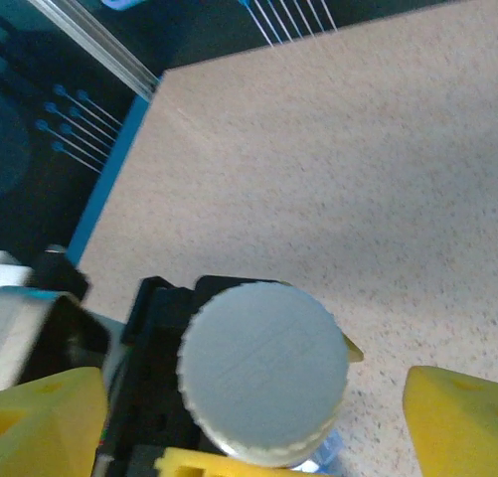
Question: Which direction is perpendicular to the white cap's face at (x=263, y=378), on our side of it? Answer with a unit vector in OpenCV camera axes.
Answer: [-0.16, -0.54, -0.83]

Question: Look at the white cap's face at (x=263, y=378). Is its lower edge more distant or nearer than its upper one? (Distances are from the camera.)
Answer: Nearer.

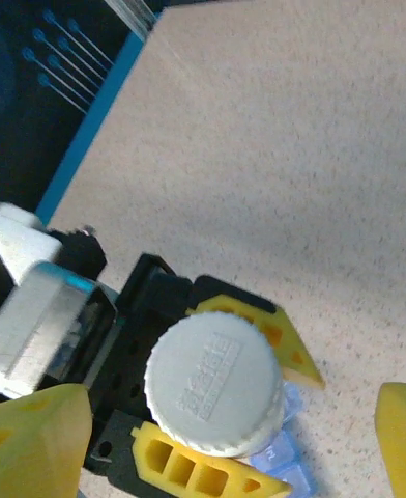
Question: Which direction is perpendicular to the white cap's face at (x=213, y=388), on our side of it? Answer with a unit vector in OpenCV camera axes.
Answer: [-0.15, -0.38, -0.91]

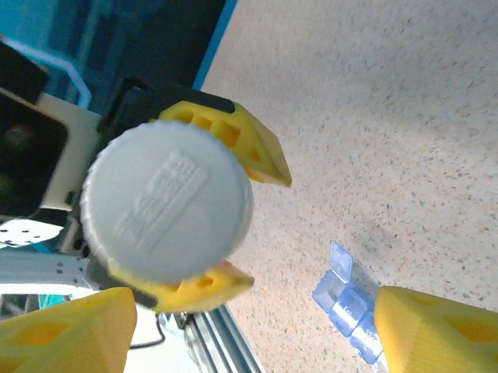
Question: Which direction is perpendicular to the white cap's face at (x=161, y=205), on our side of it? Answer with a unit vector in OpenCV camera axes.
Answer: [0.03, -0.07, -1.00]

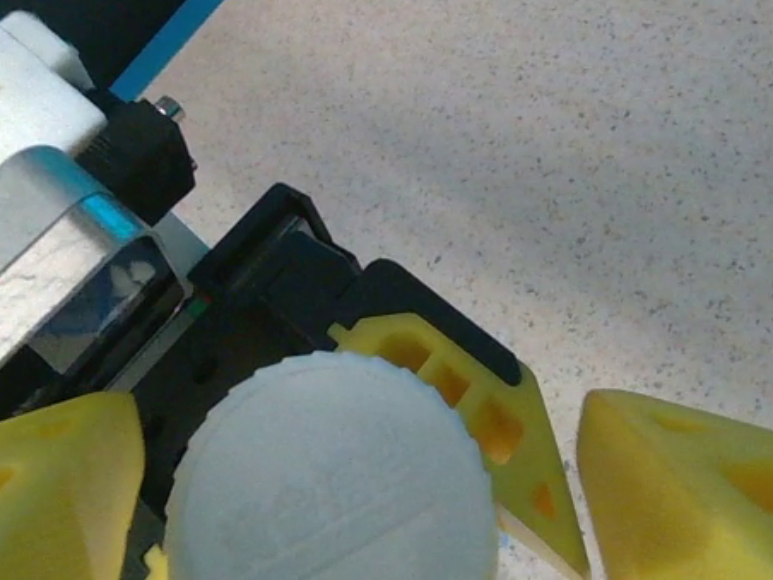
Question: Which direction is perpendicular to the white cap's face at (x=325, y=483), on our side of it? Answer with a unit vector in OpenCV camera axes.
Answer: [0.02, -0.45, -0.89]

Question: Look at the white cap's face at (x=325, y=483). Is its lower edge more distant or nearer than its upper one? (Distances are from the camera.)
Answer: Nearer.

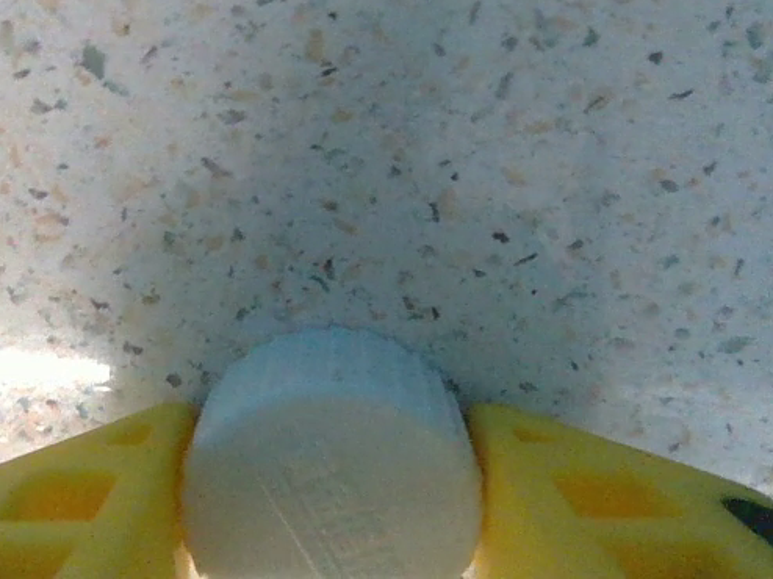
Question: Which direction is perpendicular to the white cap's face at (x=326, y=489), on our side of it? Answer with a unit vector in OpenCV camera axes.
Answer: [0.07, 0.34, -0.94]

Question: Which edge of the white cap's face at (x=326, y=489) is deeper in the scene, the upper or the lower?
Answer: The lower edge.

